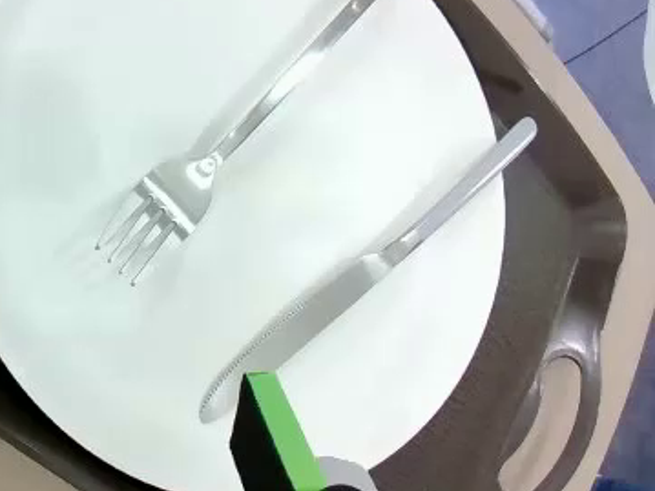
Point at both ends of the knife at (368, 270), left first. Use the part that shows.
(190, 404) and (535, 122)
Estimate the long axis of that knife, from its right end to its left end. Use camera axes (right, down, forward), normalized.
x=-0.73, y=0.55, z=-0.40
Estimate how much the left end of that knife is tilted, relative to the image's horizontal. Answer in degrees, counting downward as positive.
39
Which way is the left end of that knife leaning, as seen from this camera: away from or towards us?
Towards us
